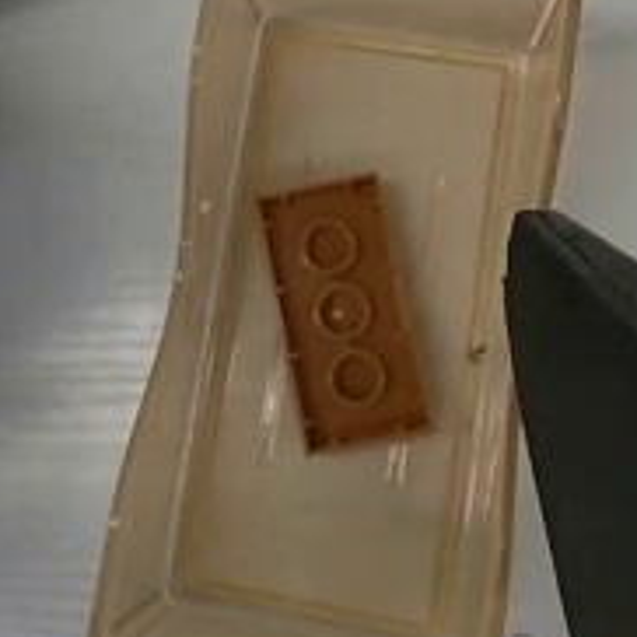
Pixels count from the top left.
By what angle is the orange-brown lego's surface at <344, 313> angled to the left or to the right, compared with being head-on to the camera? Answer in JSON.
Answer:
{"direction": "left", "degrees": 3}
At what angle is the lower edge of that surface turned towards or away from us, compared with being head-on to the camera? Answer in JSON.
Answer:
{"direction": "towards", "degrees": 1}
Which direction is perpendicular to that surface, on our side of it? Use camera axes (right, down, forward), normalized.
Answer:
[-0.07, -0.01, -1.00]
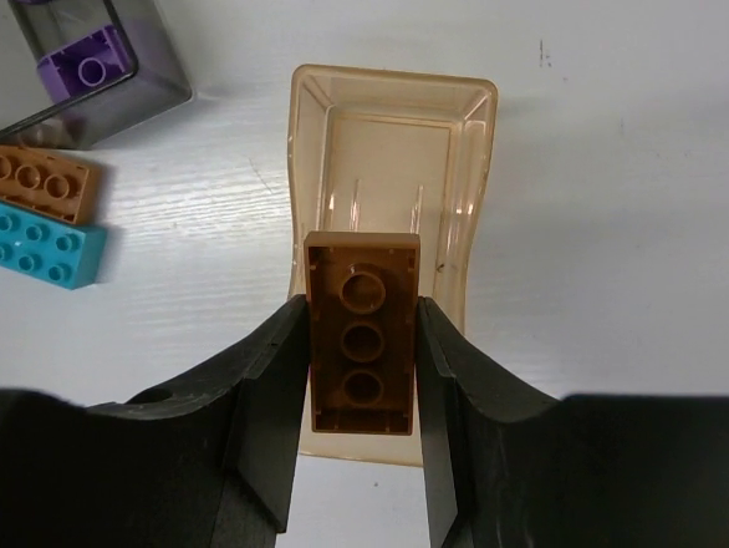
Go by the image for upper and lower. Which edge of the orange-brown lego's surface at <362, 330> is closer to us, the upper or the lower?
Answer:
Upper.
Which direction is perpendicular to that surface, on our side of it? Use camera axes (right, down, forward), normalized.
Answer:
[-0.07, 0.28, -0.96]
